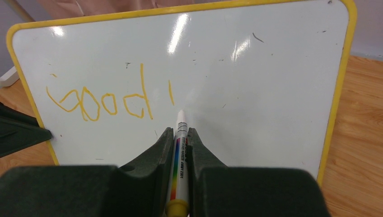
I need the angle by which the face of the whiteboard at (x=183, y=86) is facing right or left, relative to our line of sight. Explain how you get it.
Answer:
Normal (right, down, forward): [-0.12, 0.36, -0.93]
Result: 9 degrees left
